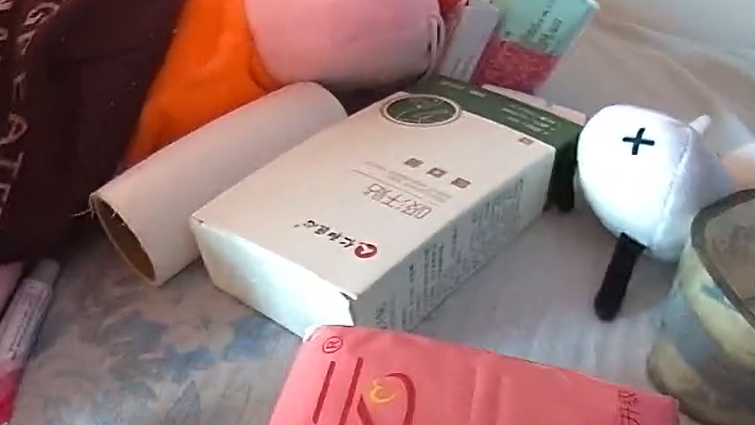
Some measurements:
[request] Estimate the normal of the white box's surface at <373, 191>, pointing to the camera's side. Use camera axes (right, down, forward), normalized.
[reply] x=-0.05, y=-0.78, z=-0.62
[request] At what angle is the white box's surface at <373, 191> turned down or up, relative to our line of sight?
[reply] 54 deg up
